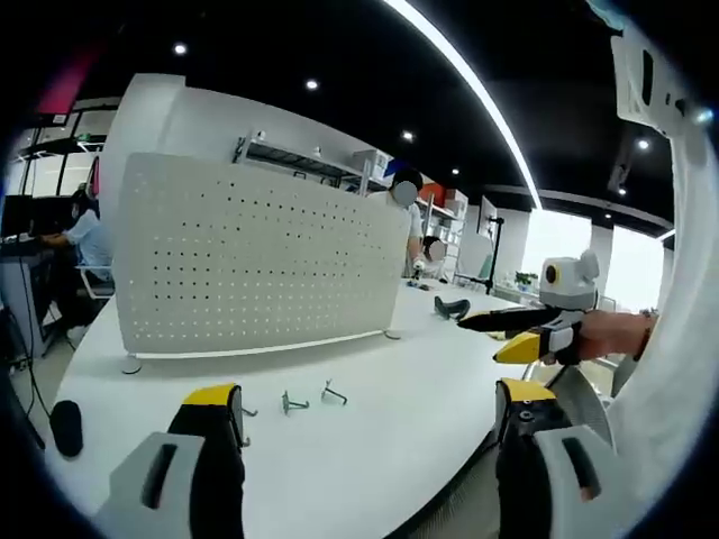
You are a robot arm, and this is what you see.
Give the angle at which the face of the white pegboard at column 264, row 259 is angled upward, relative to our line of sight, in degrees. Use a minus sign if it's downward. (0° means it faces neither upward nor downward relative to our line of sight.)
-11

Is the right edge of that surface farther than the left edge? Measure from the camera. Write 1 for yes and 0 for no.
1

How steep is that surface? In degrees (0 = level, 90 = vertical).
90°

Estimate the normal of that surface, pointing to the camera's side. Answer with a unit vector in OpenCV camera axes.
(0.64, 0.22, -0.74)

